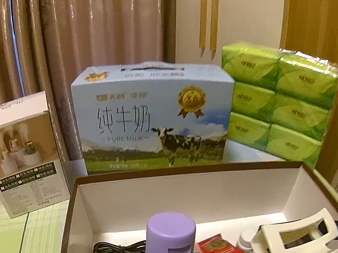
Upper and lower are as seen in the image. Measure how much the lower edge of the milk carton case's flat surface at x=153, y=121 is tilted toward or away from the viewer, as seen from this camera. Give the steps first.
Normal (right, down, forward): [0.08, 0.43, -0.90]
Result: Away from the viewer by 24 degrees.
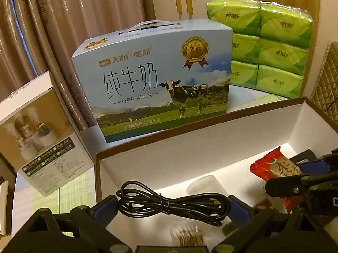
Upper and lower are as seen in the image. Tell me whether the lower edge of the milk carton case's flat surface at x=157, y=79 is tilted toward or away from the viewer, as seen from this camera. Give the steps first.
Normal (right, down, forward): [0.21, 0.61, -0.76]
Result: Away from the viewer.
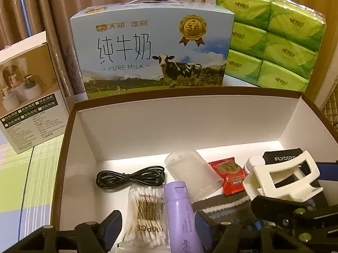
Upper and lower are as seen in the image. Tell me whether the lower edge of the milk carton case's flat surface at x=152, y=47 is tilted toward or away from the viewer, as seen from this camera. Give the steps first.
Normal (right, down, forward): [0.11, 0.66, -0.75]
Result: Away from the viewer.
